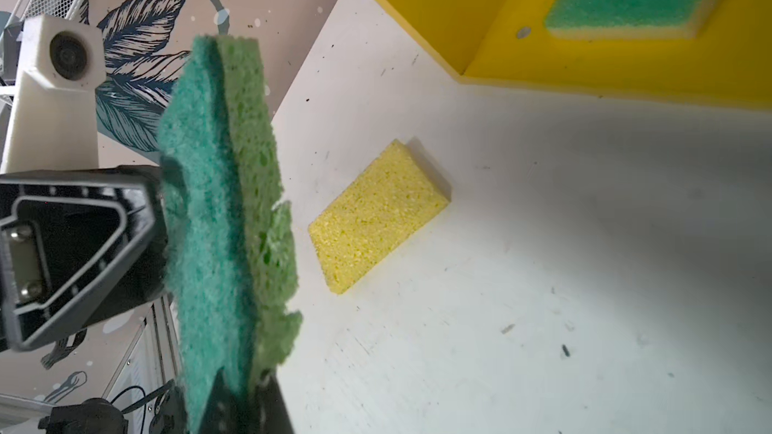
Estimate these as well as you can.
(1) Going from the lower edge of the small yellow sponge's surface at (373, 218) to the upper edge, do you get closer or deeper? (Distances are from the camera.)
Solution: Deeper
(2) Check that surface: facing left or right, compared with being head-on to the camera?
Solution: Left
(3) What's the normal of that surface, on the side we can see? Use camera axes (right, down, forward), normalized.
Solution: [-0.59, -0.36, -0.72]
